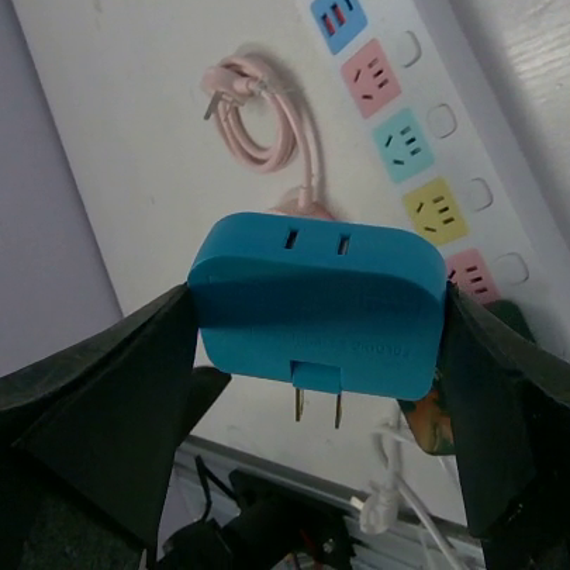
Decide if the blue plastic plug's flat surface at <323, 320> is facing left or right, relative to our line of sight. Left
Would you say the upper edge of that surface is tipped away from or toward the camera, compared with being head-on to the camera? Toward the camera
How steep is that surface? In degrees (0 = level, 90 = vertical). 37°
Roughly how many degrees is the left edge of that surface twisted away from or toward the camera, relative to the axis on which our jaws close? Away from the camera by 9°
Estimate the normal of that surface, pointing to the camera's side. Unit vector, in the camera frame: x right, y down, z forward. [-0.24, 0.69, -0.68]
